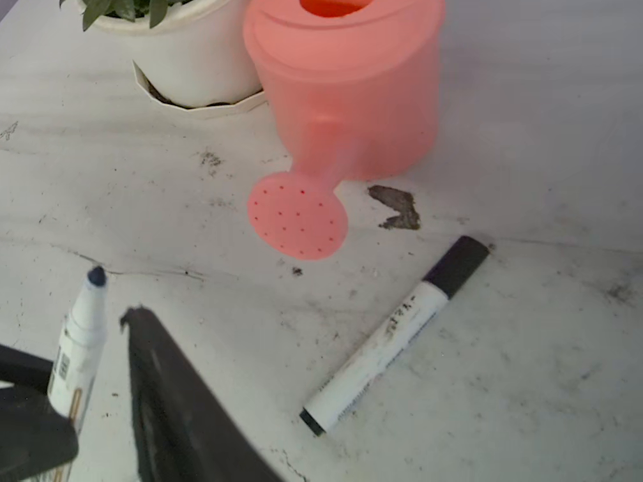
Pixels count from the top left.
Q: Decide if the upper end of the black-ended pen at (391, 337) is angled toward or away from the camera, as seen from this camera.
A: Away from the camera
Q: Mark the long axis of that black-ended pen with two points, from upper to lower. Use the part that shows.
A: (479, 242) and (308, 427)
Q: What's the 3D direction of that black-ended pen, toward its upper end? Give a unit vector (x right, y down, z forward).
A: (0.64, -0.74, 0.21)
